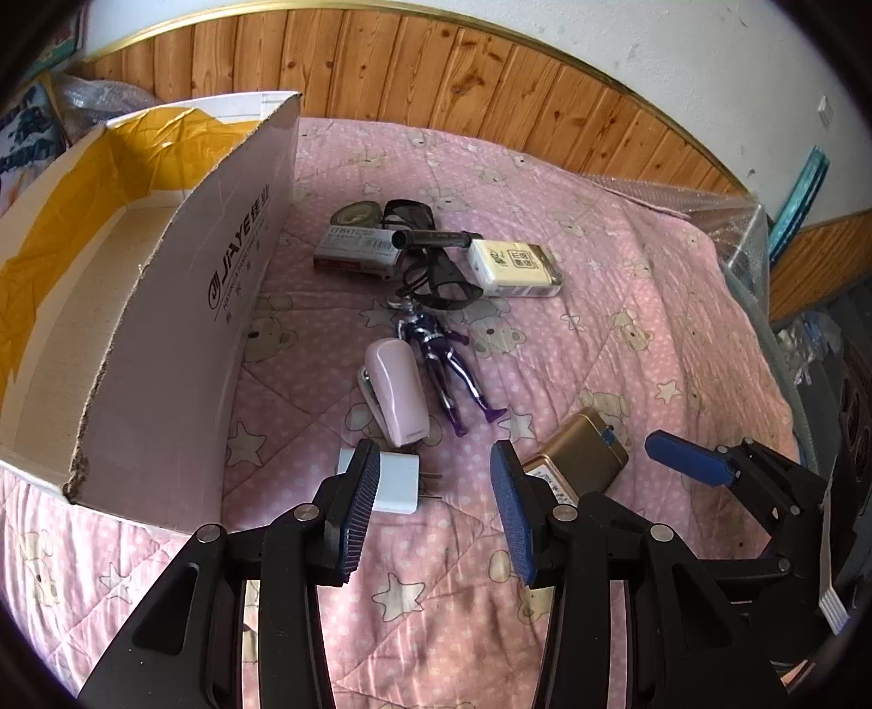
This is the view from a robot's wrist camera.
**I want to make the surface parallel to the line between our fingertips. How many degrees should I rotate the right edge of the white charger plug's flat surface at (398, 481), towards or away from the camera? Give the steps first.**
Normal (right, down, forward): [0.15, -0.52, -0.84]
Line between the fingertips: [1.00, 0.01, 0.03]
Result: turn it towards the camera by 7 degrees

